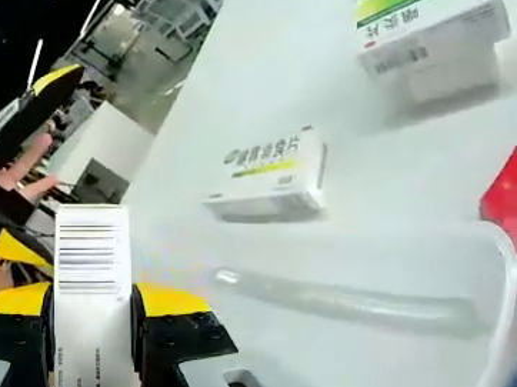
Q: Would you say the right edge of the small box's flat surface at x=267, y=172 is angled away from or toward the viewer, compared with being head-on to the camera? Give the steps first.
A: Normal (right, down, forward): [-0.61, -0.48, -0.63]
Result: Toward the viewer
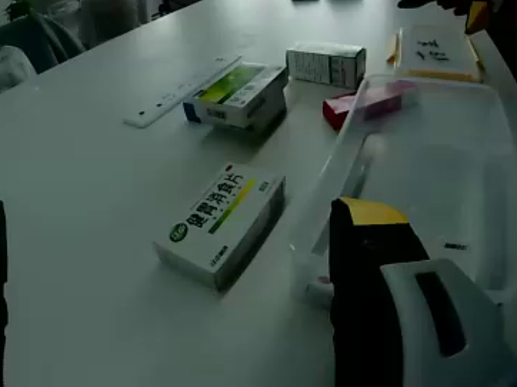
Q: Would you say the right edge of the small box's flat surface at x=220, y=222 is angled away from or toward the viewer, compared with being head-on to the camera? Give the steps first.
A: Normal (right, down, forward): [-0.08, -0.68, -0.72]
Result: Toward the viewer
